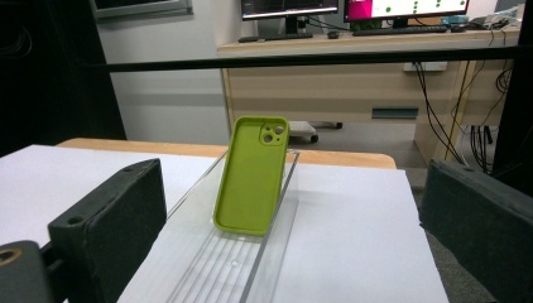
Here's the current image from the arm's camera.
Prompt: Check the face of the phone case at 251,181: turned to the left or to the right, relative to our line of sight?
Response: left

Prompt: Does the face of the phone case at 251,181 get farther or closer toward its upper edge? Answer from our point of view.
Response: farther

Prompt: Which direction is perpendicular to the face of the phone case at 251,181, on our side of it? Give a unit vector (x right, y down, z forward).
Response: [-0.19, -0.42, -0.89]

